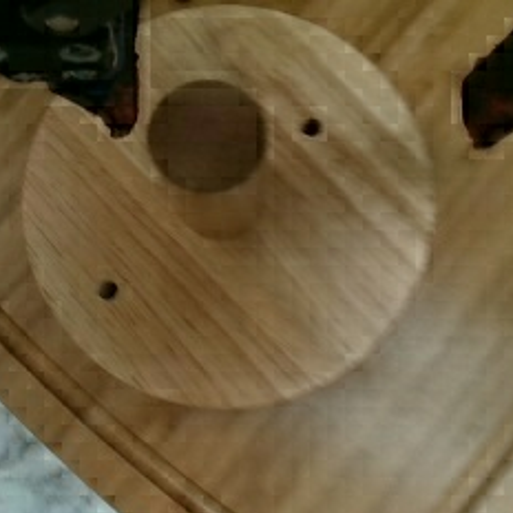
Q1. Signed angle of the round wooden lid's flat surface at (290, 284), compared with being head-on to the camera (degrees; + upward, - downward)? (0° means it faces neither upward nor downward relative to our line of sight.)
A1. 8

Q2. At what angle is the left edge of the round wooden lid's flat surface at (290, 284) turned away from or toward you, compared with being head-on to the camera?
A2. Toward by 3 degrees

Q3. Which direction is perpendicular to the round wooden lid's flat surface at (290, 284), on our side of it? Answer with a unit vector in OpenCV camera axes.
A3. (0.00, -0.17, -0.99)

